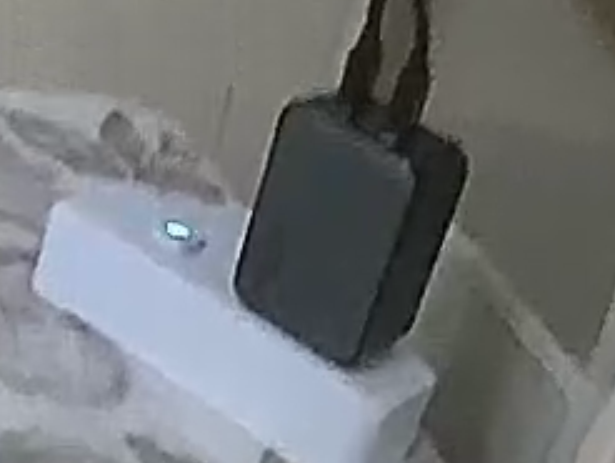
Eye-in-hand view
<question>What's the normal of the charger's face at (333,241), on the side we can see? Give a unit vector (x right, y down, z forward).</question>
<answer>x=-0.44, y=0.25, z=-0.86</answer>
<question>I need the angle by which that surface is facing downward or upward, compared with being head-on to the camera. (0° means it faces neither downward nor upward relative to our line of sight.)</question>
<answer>downward by 16°</answer>
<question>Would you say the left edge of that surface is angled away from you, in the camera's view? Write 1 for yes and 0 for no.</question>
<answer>1</answer>
